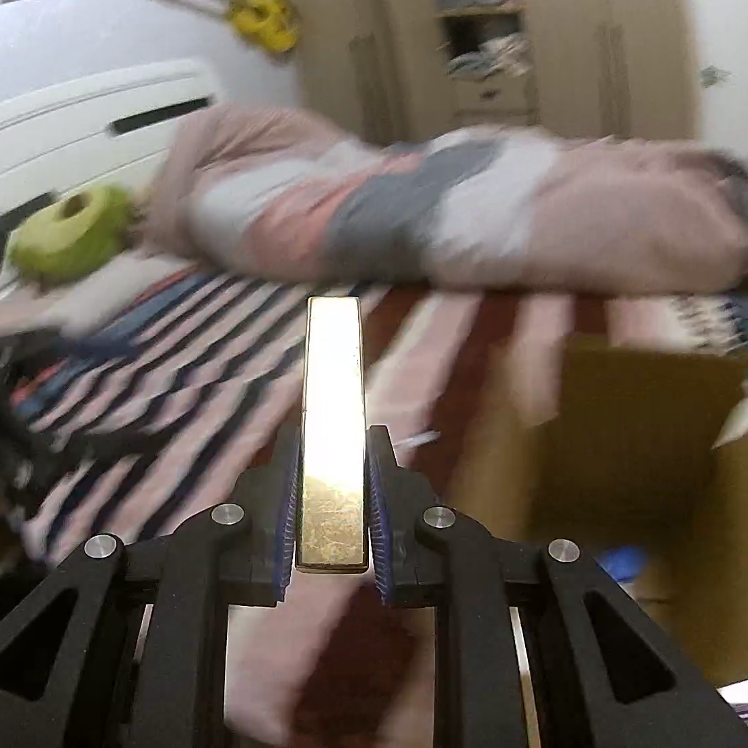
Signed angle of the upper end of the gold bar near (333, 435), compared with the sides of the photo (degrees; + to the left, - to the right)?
-1

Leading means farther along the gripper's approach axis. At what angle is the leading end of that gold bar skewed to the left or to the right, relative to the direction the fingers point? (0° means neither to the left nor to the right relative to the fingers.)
right by 2°

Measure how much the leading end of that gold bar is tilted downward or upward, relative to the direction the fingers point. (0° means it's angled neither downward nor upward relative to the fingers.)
up by 35°

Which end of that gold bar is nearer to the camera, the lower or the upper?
lower

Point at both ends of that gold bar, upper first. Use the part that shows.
(336, 297) and (330, 572)

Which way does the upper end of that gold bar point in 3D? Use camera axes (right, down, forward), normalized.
x=-0.04, y=-0.82, z=0.57

